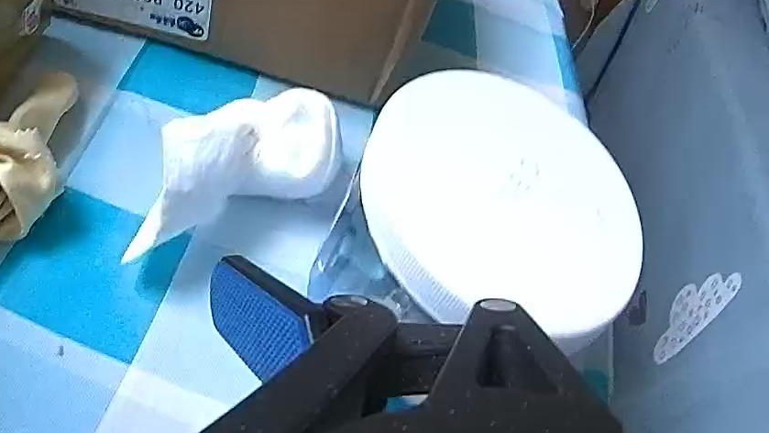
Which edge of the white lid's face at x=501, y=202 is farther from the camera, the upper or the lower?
upper

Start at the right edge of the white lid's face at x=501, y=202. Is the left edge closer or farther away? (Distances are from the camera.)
closer

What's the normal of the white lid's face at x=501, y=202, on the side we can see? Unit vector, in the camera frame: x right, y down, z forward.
x=0.33, y=-0.59, z=-0.74

